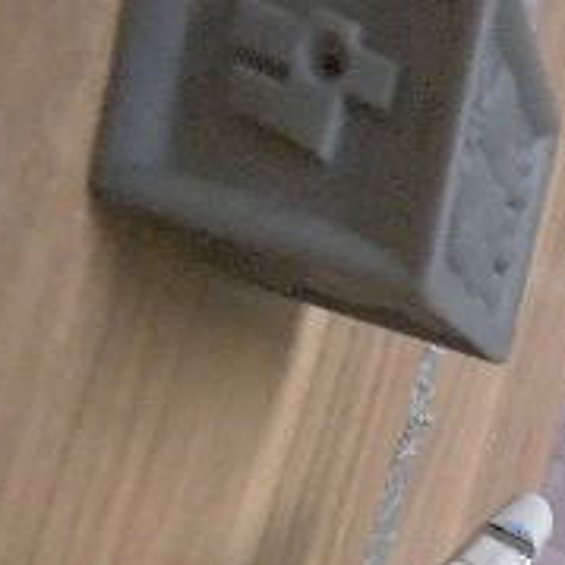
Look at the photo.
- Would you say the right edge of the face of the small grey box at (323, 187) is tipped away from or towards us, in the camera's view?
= towards us
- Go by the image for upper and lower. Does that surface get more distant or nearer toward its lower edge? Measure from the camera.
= nearer
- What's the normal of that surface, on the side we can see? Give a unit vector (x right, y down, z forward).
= (-0.48, -0.23, -0.85)
